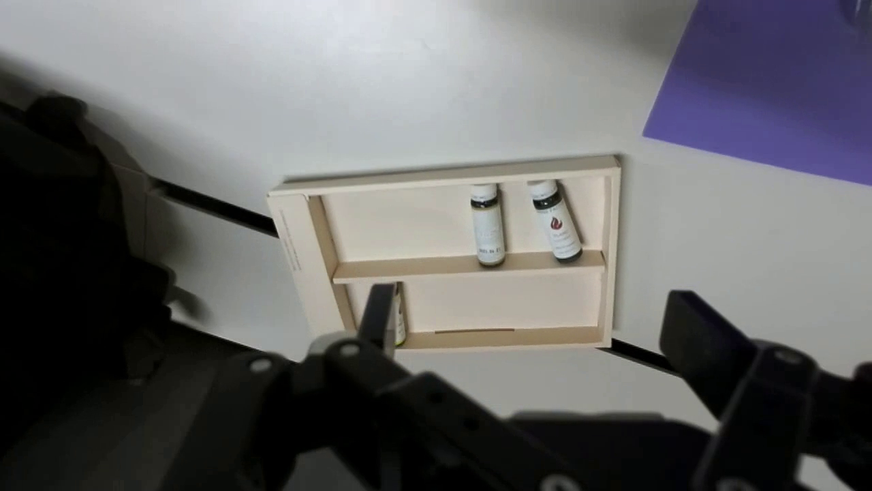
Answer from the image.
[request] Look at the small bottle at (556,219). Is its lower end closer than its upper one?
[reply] no
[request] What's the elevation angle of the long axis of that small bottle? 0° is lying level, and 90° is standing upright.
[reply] 2 deg
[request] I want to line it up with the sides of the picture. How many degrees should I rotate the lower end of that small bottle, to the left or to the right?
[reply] turn it 21 deg to the left
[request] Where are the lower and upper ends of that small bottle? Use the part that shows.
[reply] (572,261) and (539,177)
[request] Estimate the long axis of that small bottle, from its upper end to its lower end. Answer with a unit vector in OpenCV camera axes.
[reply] [0.42, 0.81, 0.40]
